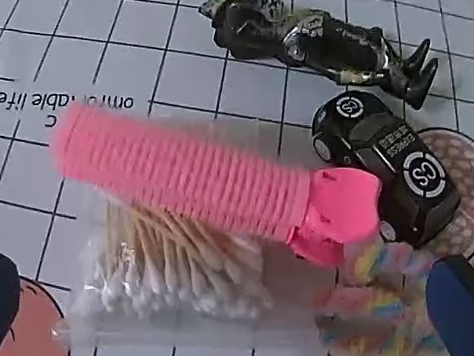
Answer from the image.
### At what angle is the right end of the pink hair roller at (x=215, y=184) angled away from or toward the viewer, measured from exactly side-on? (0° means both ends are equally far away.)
away by 4°

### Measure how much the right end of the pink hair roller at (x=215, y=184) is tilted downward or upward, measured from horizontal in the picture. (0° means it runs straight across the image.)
down by 18°

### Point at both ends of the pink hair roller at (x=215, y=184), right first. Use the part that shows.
(x=376, y=232) and (x=55, y=131)

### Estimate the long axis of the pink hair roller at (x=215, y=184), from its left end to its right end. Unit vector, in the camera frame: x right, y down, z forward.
(0.95, 0.30, 0.10)

